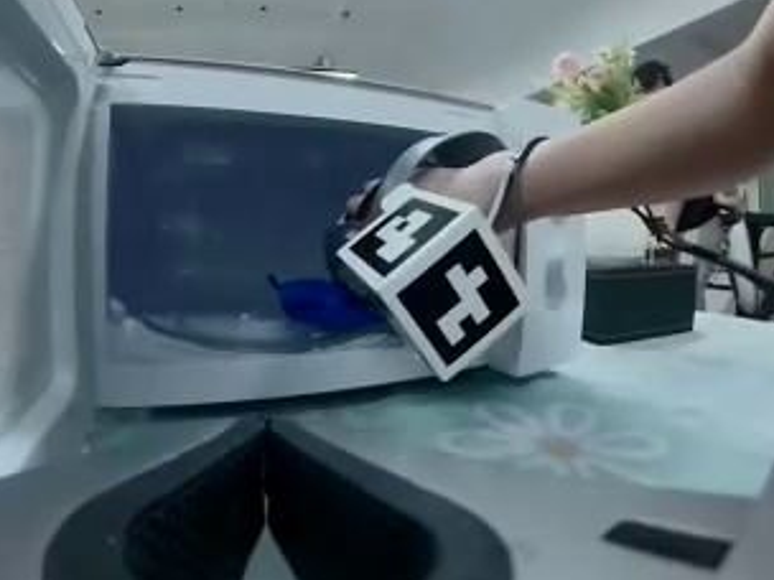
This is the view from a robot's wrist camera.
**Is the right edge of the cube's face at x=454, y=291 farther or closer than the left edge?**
Farther

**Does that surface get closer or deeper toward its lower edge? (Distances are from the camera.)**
Deeper

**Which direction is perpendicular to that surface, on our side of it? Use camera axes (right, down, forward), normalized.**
x=0.33, y=0.26, z=-0.91

